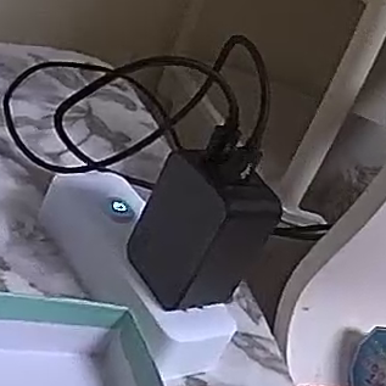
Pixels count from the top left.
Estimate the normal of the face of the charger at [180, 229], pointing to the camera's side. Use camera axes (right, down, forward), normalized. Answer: [-0.70, 0.07, -0.71]
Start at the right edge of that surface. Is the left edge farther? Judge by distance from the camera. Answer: Yes.
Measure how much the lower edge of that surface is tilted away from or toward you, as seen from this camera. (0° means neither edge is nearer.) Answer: Away by 8 degrees.
